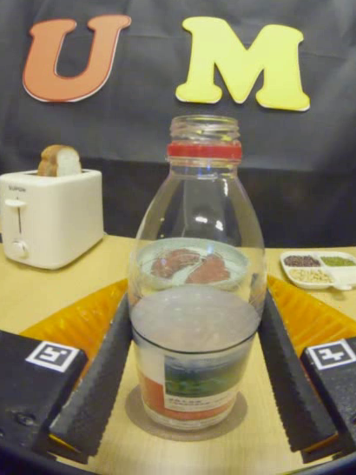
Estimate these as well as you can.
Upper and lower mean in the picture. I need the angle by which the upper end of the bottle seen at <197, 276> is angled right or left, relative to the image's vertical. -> 5° right
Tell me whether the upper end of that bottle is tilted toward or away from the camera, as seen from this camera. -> toward
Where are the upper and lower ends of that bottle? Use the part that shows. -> <210, 115> and <182, 429>
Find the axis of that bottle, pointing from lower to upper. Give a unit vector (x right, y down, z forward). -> [0.07, -0.99, -0.11]
